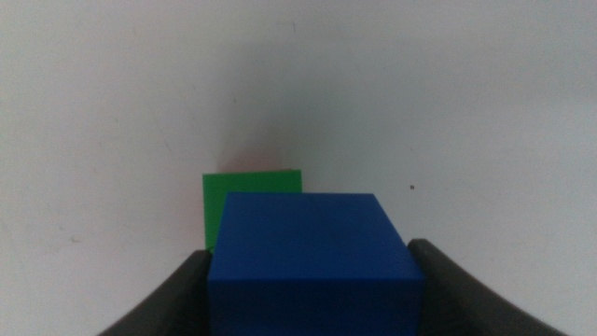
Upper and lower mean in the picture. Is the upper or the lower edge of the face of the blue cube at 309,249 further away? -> Upper.
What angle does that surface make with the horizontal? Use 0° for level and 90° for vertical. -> 73 deg.
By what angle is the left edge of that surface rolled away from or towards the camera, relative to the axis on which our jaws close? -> 5 deg towards.
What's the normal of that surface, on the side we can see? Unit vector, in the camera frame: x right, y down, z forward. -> [0.04, -0.96, -0.27]
